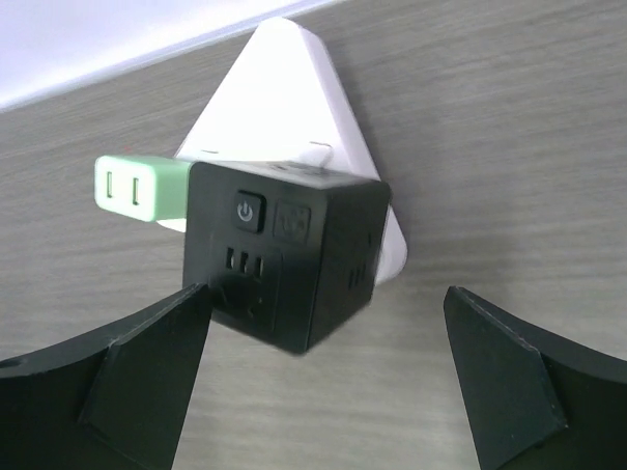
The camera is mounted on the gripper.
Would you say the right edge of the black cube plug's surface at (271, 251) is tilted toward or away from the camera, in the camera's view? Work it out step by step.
Normal (right, down, forward): [-0.49, 0.10, -0.87]
Result: toward the camera
